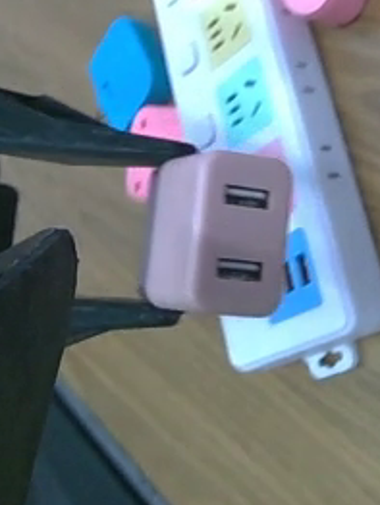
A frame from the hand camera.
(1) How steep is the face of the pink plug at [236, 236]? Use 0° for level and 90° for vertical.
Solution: 73 degrees
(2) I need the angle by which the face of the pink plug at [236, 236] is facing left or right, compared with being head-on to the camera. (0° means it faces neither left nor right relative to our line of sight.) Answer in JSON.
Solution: {"direction": "right", "degrees": 24}
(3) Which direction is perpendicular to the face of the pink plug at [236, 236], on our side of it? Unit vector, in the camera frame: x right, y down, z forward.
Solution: [0.35, 0.03, -0.94]
